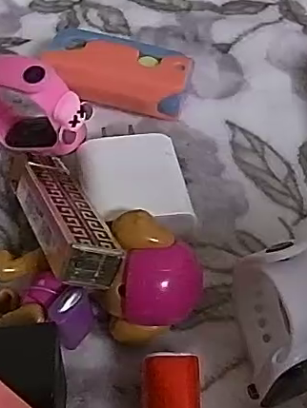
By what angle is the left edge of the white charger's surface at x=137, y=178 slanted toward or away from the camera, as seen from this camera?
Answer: 6° toward
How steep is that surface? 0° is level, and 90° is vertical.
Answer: 3°
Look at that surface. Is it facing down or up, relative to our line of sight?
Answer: up
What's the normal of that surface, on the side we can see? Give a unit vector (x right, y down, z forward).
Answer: (0.11, -0.59, -0.80)
